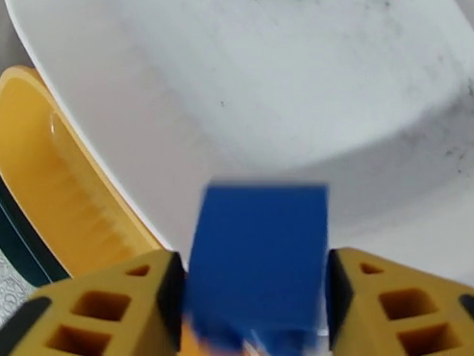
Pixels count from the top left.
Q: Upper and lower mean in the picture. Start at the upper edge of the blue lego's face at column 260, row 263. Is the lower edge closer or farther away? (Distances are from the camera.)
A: closer
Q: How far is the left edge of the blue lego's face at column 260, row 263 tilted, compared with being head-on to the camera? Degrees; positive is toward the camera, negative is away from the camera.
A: -4
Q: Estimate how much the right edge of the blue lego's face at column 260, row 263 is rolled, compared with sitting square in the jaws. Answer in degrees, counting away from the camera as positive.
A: -3
